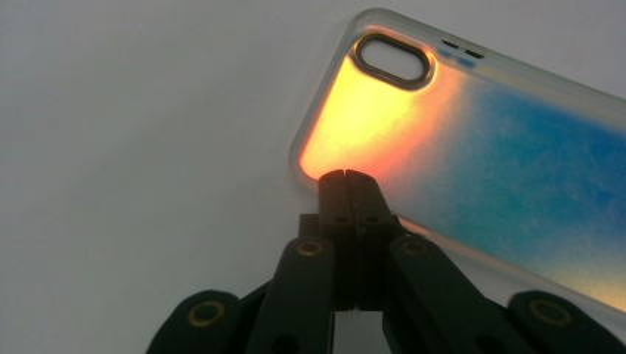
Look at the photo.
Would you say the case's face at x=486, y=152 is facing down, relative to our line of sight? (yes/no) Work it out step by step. Normal (right, down, forward): x=-0.03, y=-0.18, z=-0.98
Result: no
